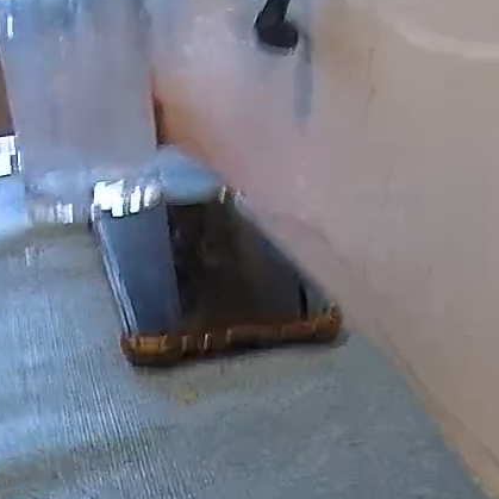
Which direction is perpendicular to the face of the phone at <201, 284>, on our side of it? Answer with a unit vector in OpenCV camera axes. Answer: (-0.04, -0.93, -0.38)
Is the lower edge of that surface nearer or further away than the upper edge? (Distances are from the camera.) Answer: Nearer
